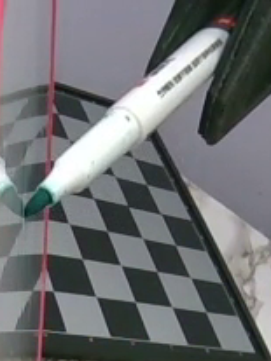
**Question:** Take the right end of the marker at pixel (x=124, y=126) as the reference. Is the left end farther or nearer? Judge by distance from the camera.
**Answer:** nearer

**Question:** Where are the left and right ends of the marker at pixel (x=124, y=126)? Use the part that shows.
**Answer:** (x=26, y=216) and (x=236, y=24)

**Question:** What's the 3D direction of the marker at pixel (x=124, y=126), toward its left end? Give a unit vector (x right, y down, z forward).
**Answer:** x=-0.50, y=0.48, z=-0.72

